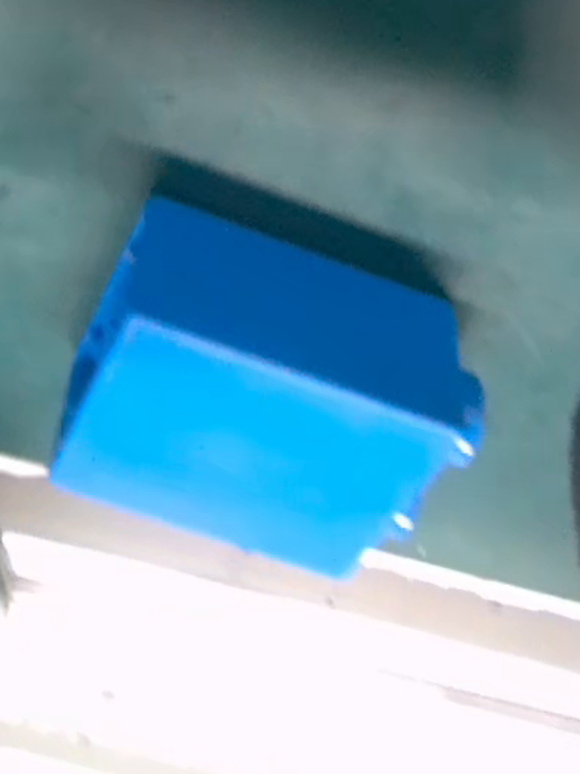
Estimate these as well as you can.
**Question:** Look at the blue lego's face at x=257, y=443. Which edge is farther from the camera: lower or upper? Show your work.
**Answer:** Normal (right, down, forward): x=-0.07, y=0.82, z=-0.57
Result: Lower

